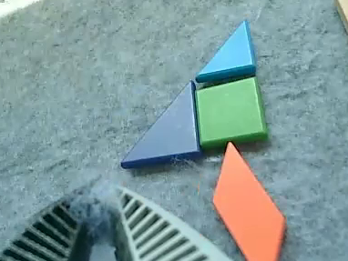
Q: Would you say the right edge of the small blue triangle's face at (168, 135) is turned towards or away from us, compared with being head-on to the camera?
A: Towards
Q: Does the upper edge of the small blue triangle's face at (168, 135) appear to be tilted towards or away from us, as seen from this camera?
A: Away
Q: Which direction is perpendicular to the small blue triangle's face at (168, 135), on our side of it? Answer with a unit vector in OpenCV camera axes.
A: x=-0.31, y=-0.43, z=-0.85
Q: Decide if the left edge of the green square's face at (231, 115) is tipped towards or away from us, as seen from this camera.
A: Away
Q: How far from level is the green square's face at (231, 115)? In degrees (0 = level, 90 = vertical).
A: 1°
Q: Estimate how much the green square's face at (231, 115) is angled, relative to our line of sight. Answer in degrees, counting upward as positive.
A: 24
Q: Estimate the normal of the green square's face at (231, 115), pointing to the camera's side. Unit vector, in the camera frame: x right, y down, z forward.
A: x=-0.31, y=-0.37, z=-0.88
